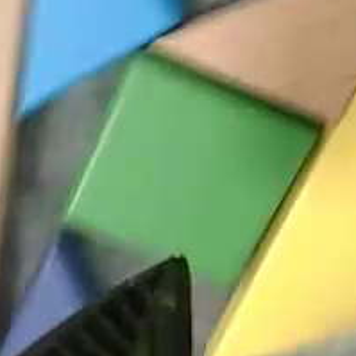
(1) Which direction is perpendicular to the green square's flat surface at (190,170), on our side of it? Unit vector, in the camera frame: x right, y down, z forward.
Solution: (-0.10, 0.43, -0.90)
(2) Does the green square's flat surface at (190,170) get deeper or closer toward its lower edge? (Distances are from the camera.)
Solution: deeper
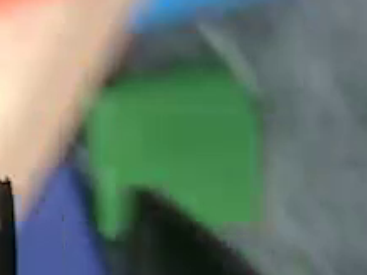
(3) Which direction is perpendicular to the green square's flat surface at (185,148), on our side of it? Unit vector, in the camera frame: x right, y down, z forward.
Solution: (0.18, 0.37, -0.91)
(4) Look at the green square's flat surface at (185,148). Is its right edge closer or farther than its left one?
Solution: farther
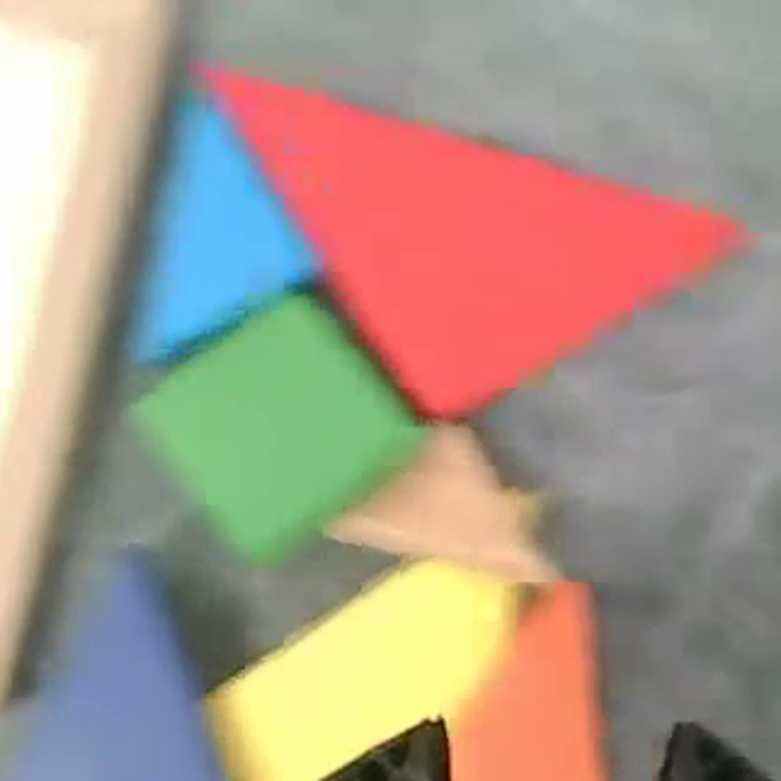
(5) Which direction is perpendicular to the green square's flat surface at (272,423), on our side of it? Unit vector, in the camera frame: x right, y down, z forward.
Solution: (0.02, -0.18, -0.98)
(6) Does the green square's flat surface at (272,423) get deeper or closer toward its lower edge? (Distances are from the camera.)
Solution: closer
